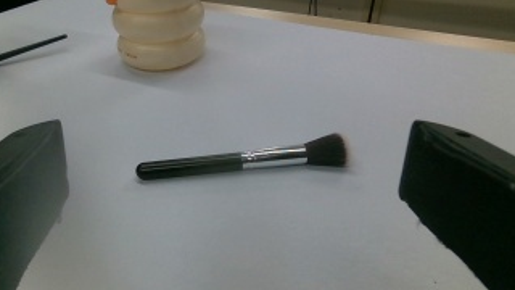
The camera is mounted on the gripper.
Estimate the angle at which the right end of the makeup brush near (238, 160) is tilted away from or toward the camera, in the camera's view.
7 deg away
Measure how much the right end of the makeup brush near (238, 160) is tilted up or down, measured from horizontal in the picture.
6 deg up
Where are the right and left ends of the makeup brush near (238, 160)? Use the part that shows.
(345, 149) and (137, 171)
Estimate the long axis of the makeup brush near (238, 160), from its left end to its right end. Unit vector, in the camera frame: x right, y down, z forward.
(0.98, -0.11, 0.17)
